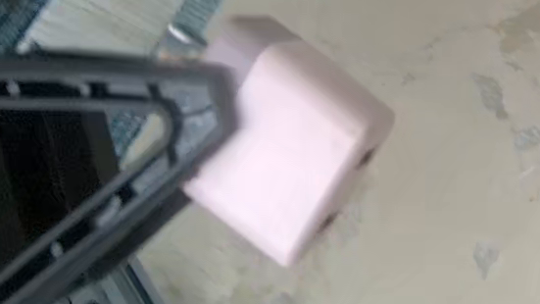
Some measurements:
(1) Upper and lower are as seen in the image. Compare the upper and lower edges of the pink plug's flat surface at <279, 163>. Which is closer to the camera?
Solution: Upper.
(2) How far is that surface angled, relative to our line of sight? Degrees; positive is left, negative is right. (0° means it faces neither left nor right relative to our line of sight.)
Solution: 24
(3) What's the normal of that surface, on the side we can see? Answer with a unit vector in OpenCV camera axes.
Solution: (-0.41, 0.18, -0.90)
